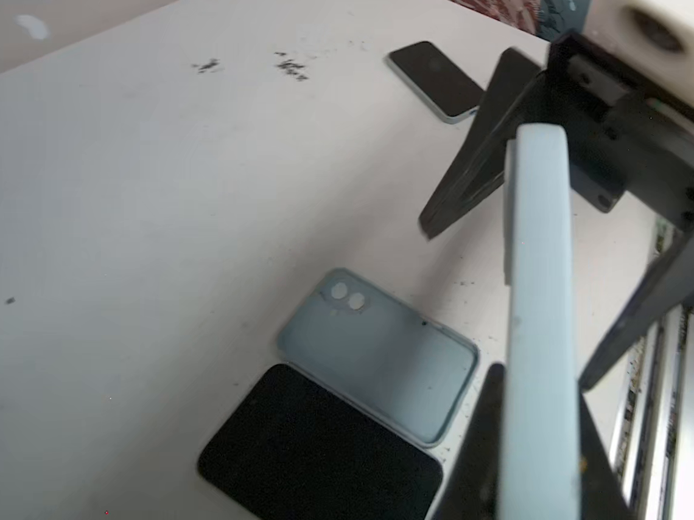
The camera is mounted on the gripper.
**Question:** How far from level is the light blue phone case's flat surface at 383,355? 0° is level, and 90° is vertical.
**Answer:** 1°.

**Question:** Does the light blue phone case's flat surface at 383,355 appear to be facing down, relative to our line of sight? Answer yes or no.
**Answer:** No.

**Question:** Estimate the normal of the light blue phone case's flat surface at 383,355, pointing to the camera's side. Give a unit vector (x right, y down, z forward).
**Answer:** (-0.13, -0.50, -0.86)

